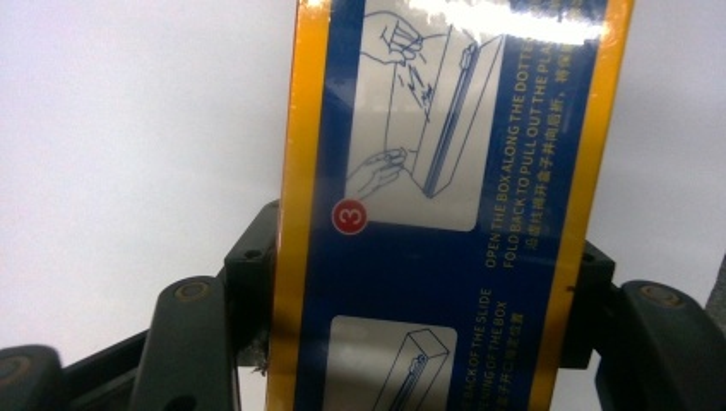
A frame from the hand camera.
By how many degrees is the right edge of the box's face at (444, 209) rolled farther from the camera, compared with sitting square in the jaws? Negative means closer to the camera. -4
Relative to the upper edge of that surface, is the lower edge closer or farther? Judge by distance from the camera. farther
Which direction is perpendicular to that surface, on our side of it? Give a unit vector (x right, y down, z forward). x=-0.06, y=0.16, z=-0.98
